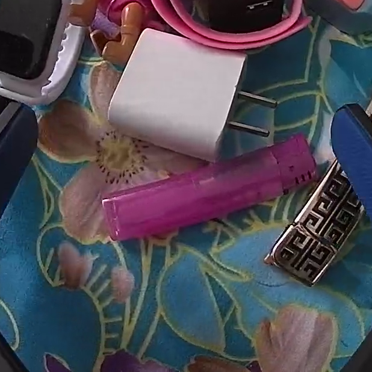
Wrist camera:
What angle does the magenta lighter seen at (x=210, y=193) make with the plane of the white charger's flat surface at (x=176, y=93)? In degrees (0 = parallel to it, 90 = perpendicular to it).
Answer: 3°
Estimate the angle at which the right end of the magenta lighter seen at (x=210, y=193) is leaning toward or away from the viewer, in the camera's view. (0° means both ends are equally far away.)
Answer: 5° toward the viewer
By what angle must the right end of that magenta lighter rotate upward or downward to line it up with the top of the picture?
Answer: Turn it 19° downward
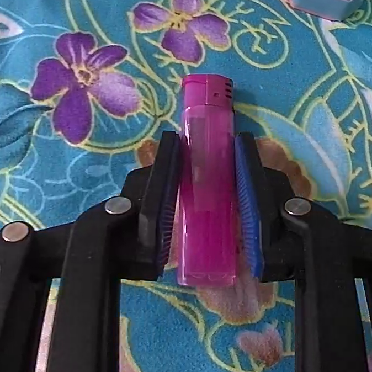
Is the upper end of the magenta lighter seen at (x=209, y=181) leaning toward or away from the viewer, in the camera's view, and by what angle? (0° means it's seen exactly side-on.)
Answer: 4° away from the viewer
